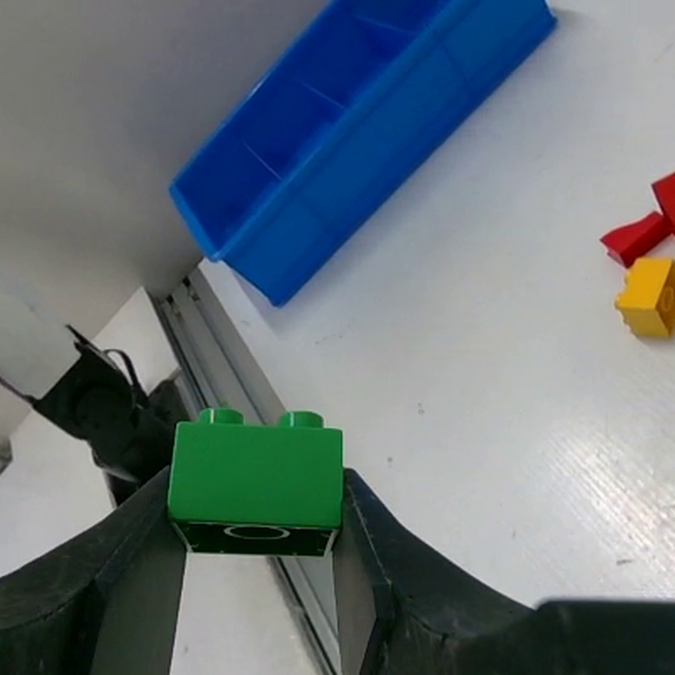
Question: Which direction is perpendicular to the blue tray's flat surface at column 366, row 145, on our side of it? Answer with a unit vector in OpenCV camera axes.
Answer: [0.42, 0.54, -0.73]

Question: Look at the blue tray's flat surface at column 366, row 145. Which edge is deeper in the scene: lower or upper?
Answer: The lower edge.

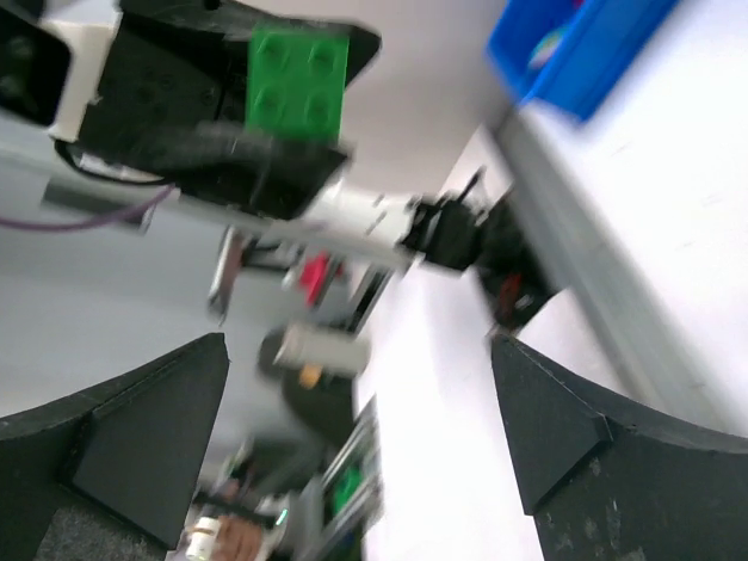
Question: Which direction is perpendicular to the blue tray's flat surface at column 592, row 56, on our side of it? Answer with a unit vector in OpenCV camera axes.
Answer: [0.10, 0.69, -0.71]

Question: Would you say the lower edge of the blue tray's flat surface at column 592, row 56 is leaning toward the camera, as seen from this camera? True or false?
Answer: False.

